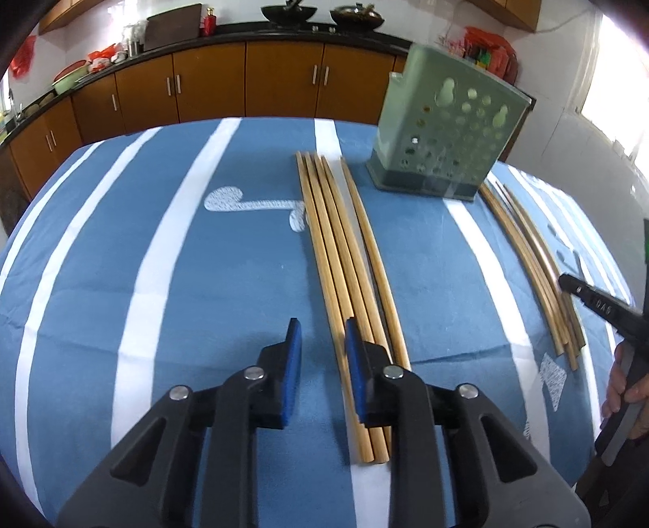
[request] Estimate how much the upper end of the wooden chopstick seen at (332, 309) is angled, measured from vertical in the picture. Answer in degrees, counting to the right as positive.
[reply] -12
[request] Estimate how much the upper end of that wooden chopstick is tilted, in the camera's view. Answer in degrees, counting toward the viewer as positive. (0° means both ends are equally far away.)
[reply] -38
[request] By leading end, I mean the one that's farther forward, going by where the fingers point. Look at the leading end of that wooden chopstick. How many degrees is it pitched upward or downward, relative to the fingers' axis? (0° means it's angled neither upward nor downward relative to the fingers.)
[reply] upward by 40 deg
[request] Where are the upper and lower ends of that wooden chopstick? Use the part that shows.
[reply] (299, 152) and (364, 463)
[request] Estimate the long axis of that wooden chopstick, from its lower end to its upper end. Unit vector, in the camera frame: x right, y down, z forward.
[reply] (-0.17, -0.81, 0.57)
